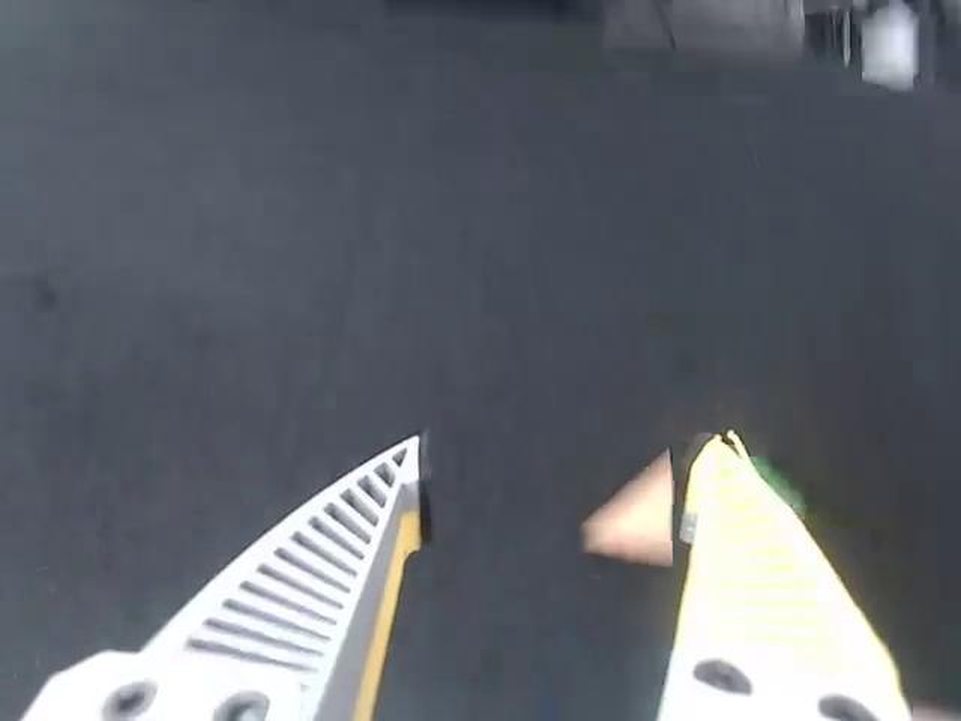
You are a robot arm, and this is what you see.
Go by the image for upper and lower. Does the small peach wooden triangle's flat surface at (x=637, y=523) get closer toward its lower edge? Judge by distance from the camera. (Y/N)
Y
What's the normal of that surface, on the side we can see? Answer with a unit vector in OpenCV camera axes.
[0.06, -0.40, -0.92]
